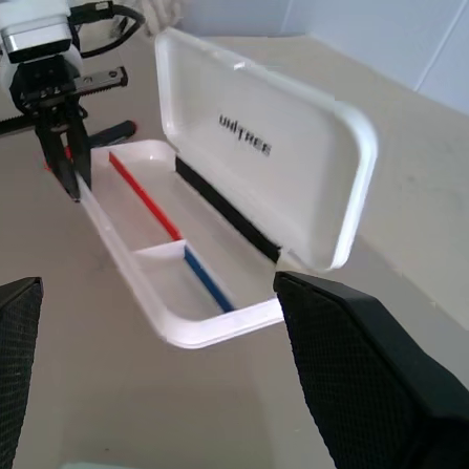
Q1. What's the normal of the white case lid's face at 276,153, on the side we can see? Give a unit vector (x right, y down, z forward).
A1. [-0.83, 0.29, -0.47]

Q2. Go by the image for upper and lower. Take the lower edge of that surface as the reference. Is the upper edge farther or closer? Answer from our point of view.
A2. closer

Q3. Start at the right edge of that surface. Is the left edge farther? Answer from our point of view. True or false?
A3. true

